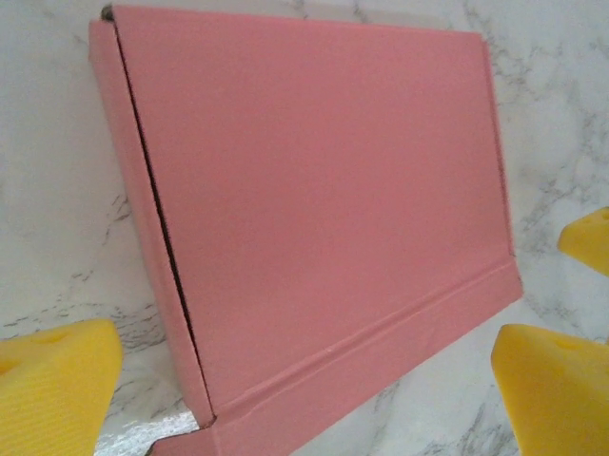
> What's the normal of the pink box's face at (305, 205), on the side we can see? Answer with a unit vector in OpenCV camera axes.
[0.55, 0.00, -0.84]
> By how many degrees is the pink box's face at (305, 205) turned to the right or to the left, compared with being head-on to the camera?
right by 34 degrees
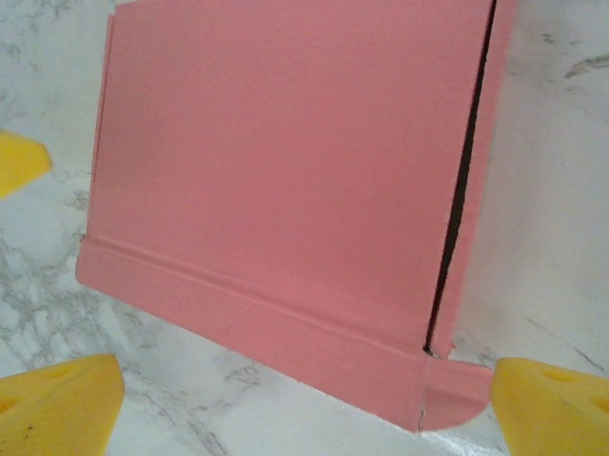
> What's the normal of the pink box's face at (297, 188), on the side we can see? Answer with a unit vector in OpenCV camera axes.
[-0.49, -0.02, -0.87]
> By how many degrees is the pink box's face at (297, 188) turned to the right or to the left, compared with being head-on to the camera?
left by 31 degrees
